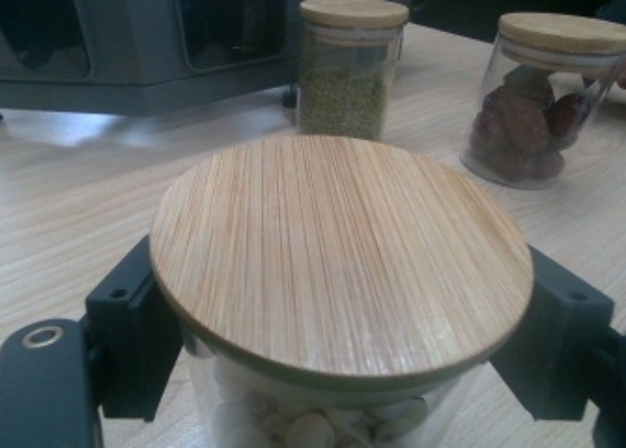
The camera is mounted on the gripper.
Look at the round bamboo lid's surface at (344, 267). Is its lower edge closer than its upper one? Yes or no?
yes

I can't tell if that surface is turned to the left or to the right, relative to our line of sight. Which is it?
right

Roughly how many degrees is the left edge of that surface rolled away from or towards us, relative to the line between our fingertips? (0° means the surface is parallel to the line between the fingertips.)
2 degrees towards

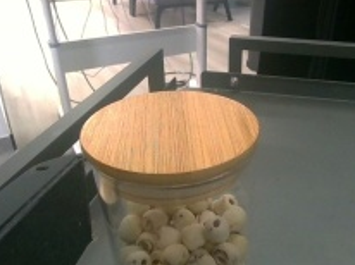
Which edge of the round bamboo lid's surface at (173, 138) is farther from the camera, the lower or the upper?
upper

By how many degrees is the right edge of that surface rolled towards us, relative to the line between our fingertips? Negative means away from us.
-1

